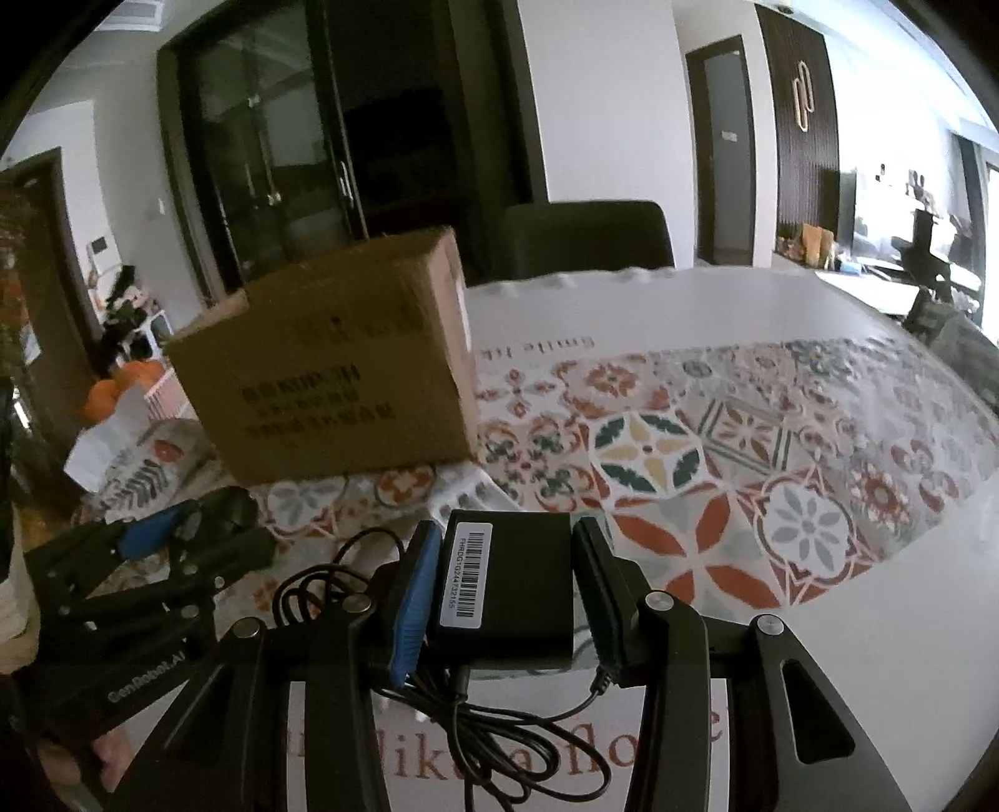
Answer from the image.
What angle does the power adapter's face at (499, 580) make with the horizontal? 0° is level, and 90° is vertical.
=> 6 deg
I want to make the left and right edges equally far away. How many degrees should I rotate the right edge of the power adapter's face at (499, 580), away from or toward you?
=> turn it away from me by 5 deg
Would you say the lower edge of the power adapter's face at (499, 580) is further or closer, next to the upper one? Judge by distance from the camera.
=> closer
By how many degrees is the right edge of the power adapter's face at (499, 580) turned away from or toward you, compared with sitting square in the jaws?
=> toward by 3 deg
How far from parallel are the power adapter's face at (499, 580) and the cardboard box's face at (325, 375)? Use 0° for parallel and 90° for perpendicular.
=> 87 deg
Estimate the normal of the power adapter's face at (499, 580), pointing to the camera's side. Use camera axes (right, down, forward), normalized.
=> x=-0.07, y=-0.84, z=-0.53
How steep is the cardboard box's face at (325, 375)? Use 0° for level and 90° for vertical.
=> 90 deg
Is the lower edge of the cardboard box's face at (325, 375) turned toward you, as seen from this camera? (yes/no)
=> no
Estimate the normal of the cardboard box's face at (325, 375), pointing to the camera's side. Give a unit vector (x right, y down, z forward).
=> x=0.04, y=0.58, z=-0.82
